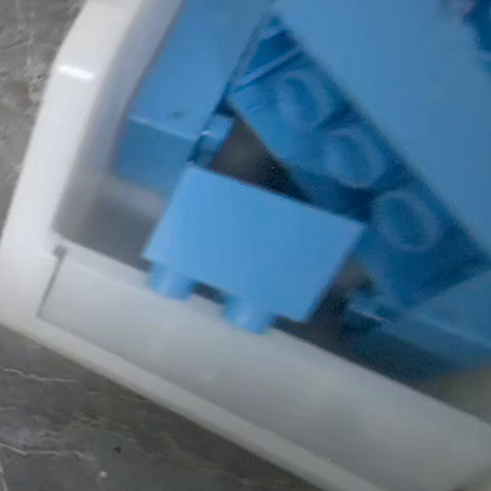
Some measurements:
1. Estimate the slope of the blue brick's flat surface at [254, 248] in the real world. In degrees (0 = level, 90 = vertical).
24 deg
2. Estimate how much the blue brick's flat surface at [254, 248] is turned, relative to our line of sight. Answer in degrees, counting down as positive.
3
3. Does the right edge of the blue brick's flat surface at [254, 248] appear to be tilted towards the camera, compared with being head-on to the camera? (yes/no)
no
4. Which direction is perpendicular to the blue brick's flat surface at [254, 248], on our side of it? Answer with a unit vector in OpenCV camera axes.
(0.13, 0.05, -0.99)
